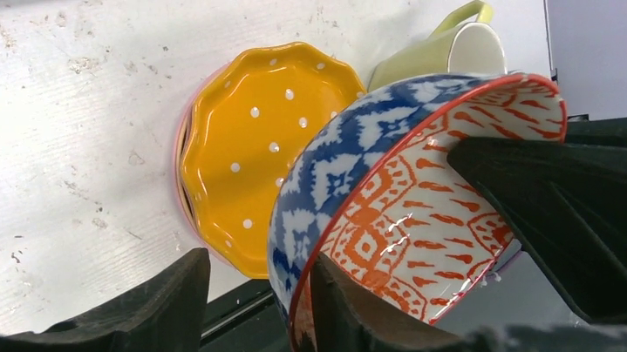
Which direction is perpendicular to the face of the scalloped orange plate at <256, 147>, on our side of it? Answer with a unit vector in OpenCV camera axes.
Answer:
x=0.57, y=0.05, z=-0.82
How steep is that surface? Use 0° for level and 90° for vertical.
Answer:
2 degrees
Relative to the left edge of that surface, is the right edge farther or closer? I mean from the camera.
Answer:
farther
